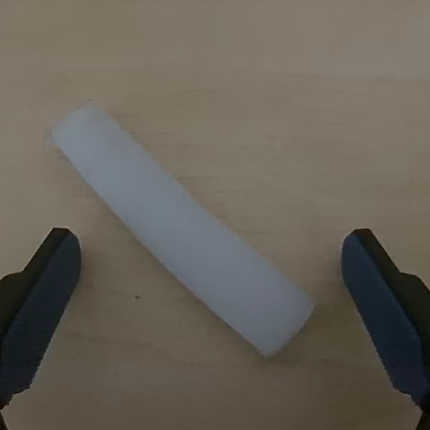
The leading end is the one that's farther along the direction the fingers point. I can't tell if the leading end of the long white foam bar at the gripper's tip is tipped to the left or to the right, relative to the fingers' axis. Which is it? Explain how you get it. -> Ends: left x=68, y=114; right x=295, y=336
Axis, right to left (right, down, forward): (-0.70, -0.64, 0.31)
Fingers: (-0.02, -0.47, 0.88)
Result: Left.
